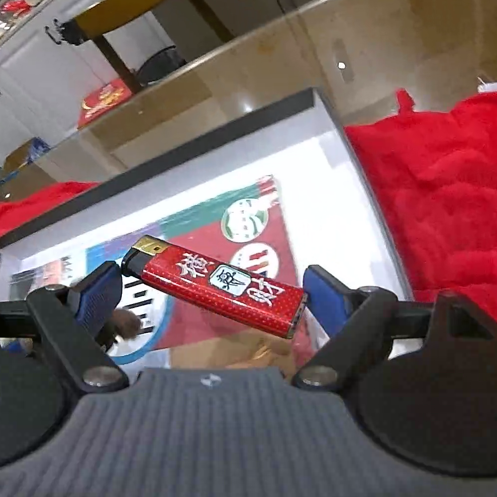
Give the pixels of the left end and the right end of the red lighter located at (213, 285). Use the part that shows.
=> (127, 249) and (300, 317)
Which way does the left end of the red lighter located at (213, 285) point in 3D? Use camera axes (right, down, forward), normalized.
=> (-0.92, -0.32, 0.22)
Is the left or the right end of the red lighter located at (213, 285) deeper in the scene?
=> The left end.
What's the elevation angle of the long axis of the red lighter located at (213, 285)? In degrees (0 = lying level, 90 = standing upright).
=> 20 degrees.
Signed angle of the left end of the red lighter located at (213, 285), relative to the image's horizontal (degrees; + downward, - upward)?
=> -22
